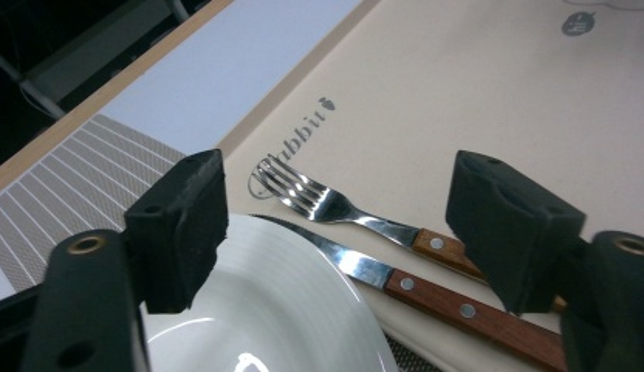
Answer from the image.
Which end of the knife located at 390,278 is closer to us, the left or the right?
Right

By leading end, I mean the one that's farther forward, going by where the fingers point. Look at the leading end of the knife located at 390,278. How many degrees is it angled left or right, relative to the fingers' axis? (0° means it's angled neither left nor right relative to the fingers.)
50 degrees left

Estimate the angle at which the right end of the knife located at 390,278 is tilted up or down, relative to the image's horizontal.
26 degrees down

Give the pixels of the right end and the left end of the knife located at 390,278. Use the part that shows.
566,365 and 256,211

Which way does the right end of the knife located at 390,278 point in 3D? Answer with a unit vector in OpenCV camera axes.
(0.77, 0.28, -0.57)

